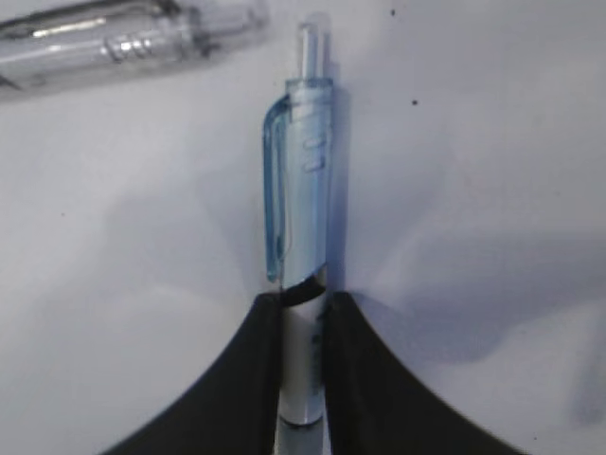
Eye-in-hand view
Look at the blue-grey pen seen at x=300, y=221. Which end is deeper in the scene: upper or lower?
The lower end.
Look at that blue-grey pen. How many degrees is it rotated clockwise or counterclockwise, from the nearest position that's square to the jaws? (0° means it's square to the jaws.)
0 degrees.
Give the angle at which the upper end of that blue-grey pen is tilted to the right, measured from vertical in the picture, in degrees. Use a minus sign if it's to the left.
0
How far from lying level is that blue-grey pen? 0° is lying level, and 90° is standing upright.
4 degrees.
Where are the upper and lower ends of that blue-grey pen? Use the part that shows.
x=299, y=24 and x=300, y=425
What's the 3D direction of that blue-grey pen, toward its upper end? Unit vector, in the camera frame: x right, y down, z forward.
[0.00, -0.98, -0.22]
